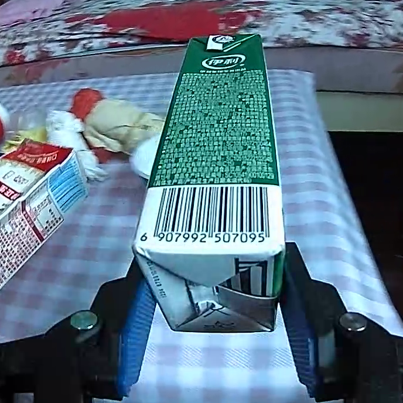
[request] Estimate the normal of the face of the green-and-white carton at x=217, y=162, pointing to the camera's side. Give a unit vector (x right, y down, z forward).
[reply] [-0.10, -0.65, -0.75]
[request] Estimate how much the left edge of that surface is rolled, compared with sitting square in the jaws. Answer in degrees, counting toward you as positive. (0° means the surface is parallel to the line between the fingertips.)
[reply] -4
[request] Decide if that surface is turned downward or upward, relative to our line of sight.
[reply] up
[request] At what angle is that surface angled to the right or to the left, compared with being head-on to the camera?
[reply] left by 6°
